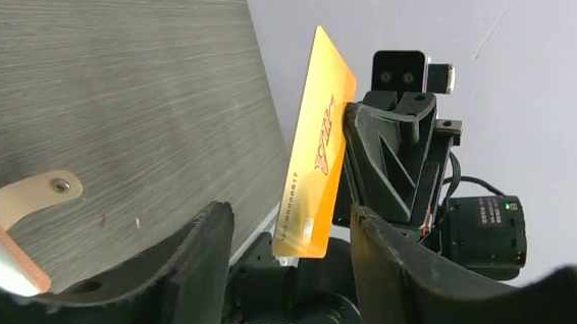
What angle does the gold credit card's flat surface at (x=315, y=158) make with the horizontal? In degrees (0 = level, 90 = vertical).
16 degrees
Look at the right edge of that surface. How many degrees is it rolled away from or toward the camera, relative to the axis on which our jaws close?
61 degrees away
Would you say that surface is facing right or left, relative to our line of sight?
right
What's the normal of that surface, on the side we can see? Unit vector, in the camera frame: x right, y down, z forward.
x=0.87, y=0.10, z=-0.49
